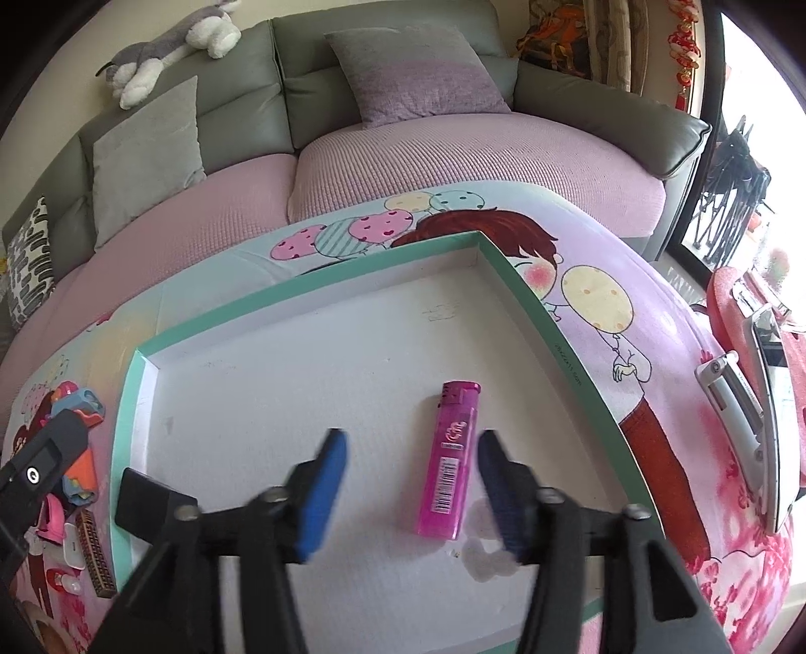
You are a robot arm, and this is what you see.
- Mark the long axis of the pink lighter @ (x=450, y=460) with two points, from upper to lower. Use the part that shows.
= (x=463, y=380) and (x=435, y=538)
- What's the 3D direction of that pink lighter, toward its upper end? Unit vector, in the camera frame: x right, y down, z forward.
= (0.22, -0.78, 0.59)
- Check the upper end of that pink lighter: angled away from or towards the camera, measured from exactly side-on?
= away
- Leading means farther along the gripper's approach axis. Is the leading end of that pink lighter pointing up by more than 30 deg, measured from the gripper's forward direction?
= yes
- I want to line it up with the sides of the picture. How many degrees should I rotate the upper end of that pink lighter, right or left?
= turn it 10 deg left
